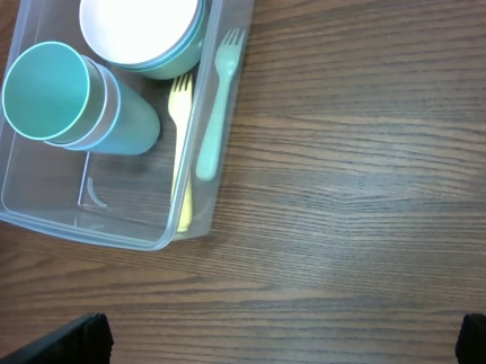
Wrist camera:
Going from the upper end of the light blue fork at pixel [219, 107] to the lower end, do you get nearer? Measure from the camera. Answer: yes
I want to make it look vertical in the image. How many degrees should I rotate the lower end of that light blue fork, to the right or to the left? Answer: turn it right by 11 deg
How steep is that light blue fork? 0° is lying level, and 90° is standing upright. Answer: 1 deg
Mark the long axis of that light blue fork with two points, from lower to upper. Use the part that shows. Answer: [204, 181] and [235, 27]
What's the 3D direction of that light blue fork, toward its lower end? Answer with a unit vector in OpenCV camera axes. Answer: (-0.19, 0.98, -0.07)
